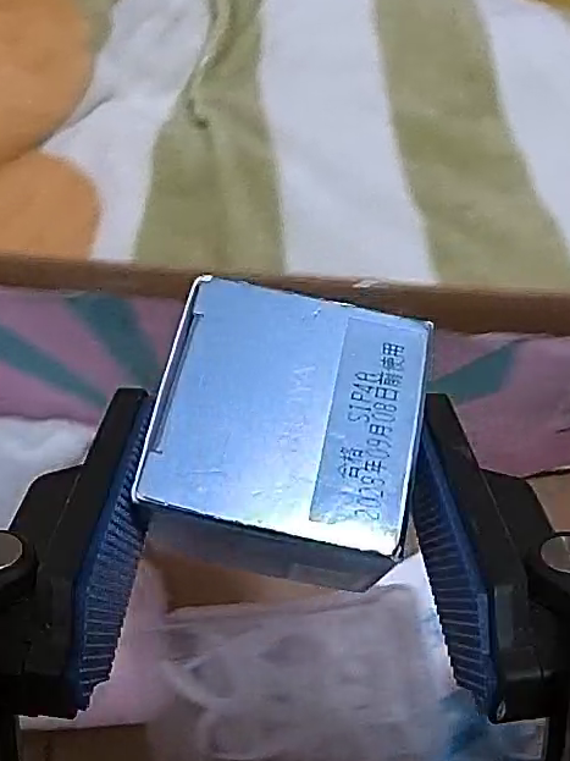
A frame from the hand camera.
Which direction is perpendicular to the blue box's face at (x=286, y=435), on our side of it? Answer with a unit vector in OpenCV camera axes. x=0.09, y=-0.38, z=-0.92
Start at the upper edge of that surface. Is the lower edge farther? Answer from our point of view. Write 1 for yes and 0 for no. 0
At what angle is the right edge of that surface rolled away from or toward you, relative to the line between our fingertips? Away from me by 4 deg
